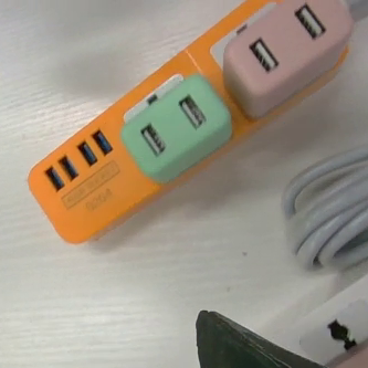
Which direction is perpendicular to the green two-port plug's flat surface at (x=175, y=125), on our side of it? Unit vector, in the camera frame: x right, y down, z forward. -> (-0.08, -0.06, -1.00)
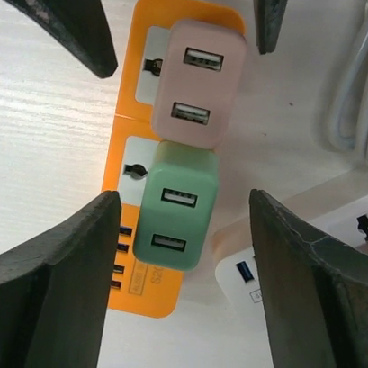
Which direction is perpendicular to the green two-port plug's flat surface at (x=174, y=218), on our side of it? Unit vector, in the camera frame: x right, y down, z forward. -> (-0.05, 0.32, -0.95)
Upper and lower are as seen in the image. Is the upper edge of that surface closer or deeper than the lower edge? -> Closer.
